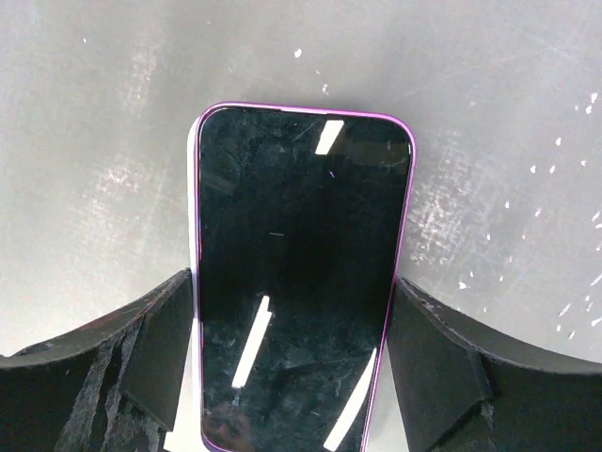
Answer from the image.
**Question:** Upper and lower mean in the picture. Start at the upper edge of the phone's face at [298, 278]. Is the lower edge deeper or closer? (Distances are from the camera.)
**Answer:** deeper

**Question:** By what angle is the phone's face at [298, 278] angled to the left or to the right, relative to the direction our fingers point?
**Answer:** 4 deg left

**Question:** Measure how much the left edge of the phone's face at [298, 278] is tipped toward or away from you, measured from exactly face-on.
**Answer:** 3 deg away

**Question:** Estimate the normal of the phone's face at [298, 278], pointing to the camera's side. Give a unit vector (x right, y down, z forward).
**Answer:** (-0.04, 0.25, -0.97)

